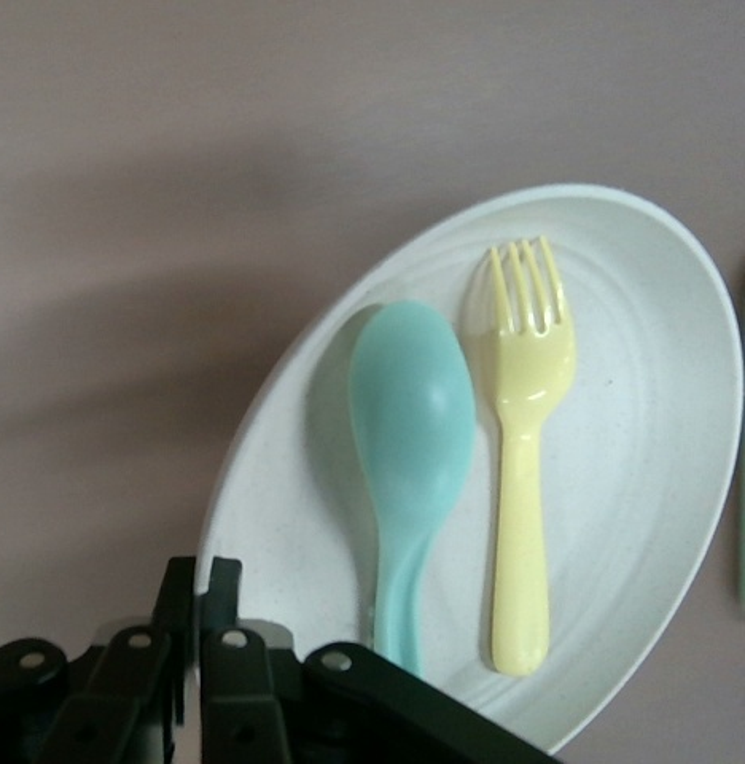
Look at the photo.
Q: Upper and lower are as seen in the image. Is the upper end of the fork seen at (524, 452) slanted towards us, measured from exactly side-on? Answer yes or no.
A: yes
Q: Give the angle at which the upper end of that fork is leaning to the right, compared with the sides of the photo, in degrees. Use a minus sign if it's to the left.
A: 3
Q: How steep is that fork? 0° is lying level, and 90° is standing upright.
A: 6°
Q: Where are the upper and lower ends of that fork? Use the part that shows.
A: (533, 238) and (513, 675)
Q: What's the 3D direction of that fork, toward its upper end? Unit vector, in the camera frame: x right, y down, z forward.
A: (-0.05, -0.93, -0.37)
